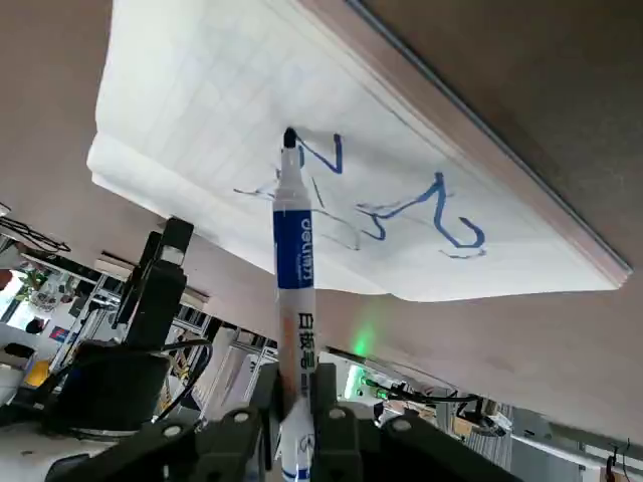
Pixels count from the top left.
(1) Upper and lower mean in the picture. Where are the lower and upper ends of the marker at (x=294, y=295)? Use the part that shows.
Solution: (x=300, y=480) and (x=289, y=128)
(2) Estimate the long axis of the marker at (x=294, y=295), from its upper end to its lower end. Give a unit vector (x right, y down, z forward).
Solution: [0.03, 1.00, 0.05]
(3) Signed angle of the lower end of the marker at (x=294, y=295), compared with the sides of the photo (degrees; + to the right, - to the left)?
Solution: 2
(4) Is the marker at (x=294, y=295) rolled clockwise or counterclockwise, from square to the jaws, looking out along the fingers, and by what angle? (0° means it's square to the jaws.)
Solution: Counterclockwise by 1 degree.
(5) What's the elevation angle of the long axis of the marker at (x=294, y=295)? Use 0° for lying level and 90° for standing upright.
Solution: 59 degrees.
